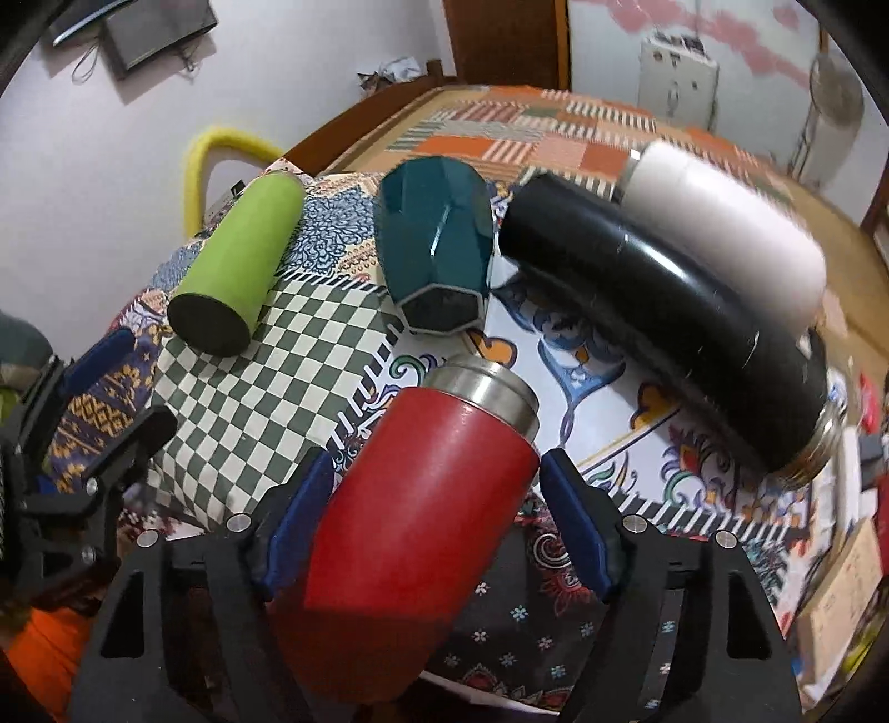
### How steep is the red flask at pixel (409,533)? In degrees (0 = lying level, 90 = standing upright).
2°.

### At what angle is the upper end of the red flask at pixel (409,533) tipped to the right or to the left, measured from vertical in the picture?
30° right.

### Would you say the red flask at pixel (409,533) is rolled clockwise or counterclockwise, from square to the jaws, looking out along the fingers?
CW.

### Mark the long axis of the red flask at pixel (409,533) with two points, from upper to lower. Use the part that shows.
(498,364) and (311,689)

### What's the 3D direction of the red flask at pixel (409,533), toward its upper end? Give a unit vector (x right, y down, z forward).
x=0.46, y=-0.80, z=0.39

